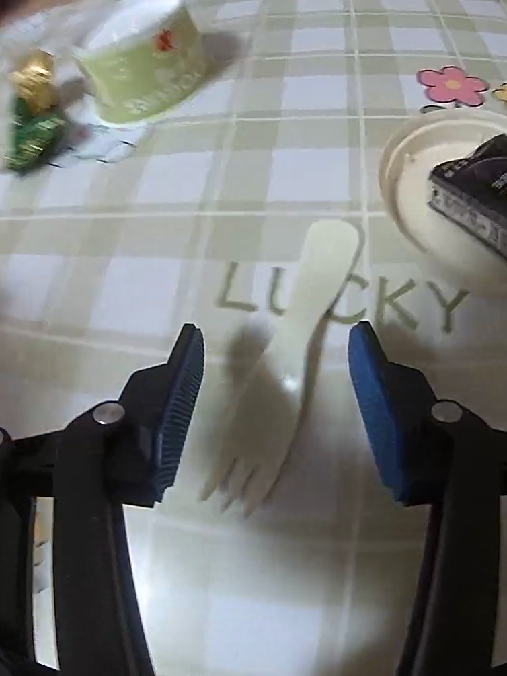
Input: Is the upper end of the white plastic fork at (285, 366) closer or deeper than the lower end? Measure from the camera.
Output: deeper
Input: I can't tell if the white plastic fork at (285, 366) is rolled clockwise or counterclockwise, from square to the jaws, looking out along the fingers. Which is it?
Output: clockwise
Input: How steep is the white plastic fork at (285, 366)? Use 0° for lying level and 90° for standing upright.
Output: 0 deg
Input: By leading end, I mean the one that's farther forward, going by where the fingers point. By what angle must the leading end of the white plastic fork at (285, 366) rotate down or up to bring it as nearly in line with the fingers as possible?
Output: turn it 43 deg down
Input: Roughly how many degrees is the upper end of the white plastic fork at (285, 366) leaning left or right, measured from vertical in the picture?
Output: 21 deg right
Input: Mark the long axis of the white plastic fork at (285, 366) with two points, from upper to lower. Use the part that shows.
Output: (339, 219) and (226, 510)
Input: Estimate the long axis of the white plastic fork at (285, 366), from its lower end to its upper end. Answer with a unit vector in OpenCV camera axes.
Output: [0.37, -0.89, 0.26]
